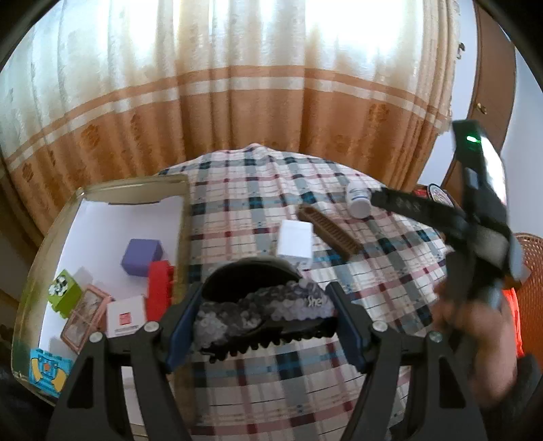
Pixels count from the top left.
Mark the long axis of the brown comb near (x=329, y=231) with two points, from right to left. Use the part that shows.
(x=357, y=257) and (x=299, y=205)
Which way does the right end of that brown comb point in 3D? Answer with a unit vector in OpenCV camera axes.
[0.58, 0.58, -0.56]
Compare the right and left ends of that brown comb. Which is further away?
left
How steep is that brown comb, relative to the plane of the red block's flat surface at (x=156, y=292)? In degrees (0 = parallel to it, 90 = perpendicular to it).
0 degrees
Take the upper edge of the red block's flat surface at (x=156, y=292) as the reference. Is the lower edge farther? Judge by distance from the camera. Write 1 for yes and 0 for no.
0
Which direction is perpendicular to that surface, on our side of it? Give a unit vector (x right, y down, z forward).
[0.05, -0.71, -0.70]
